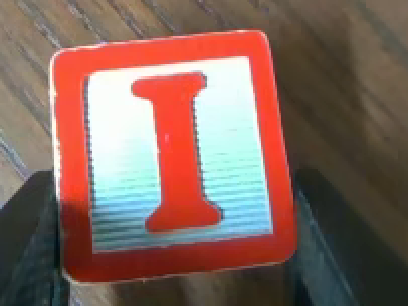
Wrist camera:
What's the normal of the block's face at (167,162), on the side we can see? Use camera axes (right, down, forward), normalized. x=0.06, y=0.03, z=-1.00
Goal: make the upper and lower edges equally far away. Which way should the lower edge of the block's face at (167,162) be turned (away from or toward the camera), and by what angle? turn it toward the camera by 3 deg
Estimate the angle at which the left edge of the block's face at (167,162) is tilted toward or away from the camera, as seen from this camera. 0 deg
